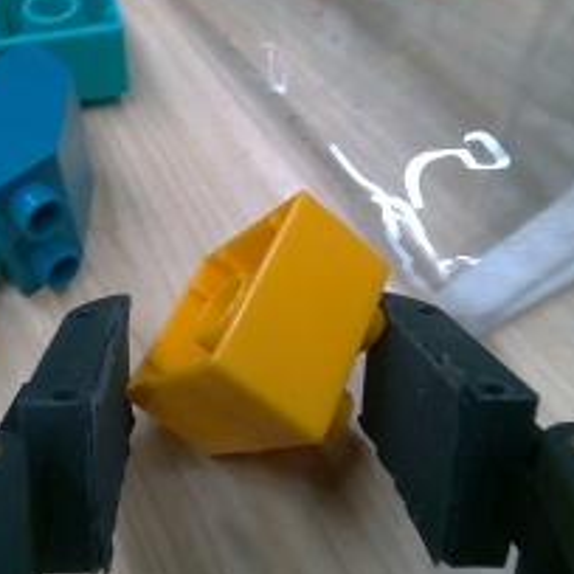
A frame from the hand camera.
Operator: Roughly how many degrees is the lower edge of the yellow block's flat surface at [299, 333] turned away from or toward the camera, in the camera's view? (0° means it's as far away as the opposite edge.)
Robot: toward by 14°
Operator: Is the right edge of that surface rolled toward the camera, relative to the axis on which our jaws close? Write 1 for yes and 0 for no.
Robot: 0
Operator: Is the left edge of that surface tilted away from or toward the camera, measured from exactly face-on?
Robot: toward
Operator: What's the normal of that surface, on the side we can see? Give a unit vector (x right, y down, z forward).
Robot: (0.54, -0.27, -0.80)
